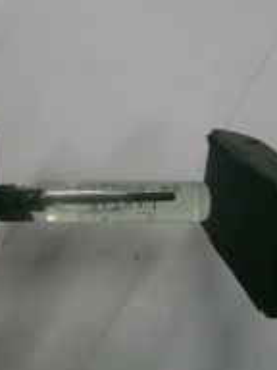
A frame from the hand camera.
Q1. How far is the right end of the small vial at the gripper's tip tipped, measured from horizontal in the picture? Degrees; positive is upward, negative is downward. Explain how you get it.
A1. Ends: right (210, 203); left (33, 202)
Result: 0

